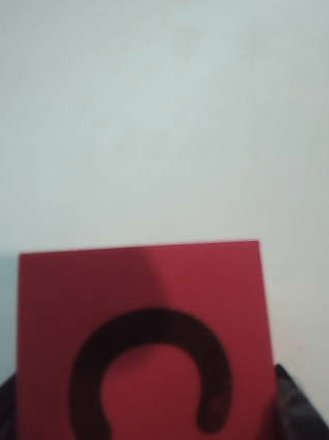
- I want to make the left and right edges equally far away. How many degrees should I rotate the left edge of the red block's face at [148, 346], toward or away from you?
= 0 deg
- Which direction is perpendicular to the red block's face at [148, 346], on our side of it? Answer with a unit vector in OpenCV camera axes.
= x=0.04, y=-0.22, z=-0.98
